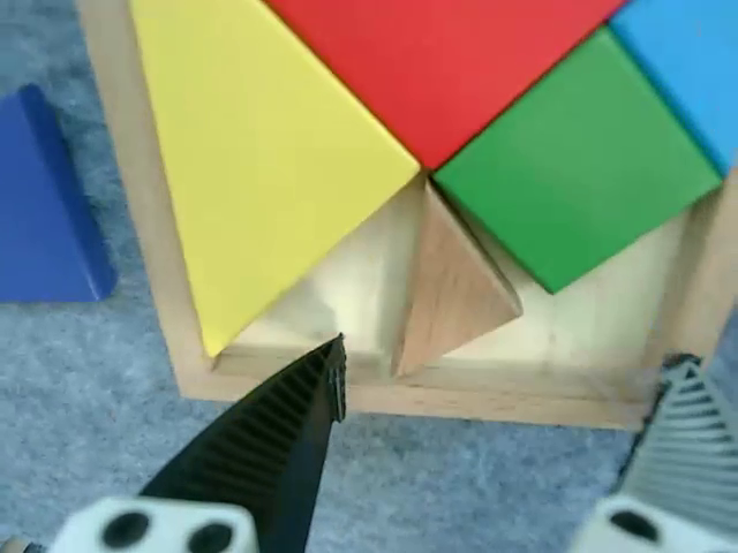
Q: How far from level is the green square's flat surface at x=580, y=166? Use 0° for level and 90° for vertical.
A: 1 deg
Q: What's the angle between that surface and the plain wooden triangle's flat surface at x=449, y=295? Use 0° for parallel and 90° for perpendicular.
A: 1 deg
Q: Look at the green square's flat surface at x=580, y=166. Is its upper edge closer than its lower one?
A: yes
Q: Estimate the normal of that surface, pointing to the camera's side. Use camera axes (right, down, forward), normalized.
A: x=-0.13, y=0.50, z=-0.86
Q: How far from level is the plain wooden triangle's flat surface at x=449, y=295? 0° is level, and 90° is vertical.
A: 2 deg
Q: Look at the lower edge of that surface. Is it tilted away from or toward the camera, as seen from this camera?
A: away
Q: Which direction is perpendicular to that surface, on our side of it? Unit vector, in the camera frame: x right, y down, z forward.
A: x=-0.14, y=0.50, z=-0.86
